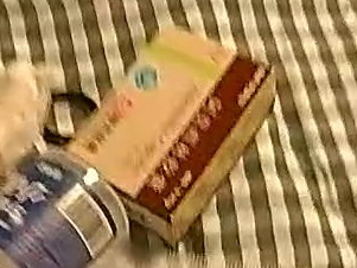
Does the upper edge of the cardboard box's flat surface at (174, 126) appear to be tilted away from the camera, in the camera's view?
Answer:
yep
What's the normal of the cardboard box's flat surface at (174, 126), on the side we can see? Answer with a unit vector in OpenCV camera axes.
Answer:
[-0.10, -0.56, -0.82]
